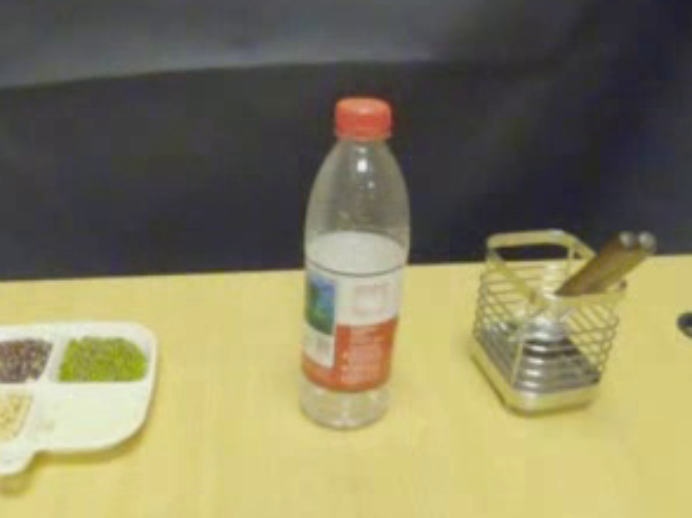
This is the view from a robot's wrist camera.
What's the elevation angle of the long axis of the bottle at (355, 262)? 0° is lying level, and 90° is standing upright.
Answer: 82 degrees
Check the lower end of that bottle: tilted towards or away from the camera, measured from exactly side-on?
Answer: away from the camera
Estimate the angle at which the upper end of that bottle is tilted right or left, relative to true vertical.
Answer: right by 1 degree
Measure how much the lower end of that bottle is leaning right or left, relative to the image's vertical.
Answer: left by 5 degrees
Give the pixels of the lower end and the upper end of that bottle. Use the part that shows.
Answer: (338, 427) and (364, 97)
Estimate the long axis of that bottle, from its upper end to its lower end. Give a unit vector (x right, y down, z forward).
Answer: [-0.07, 0.95, 0.31]
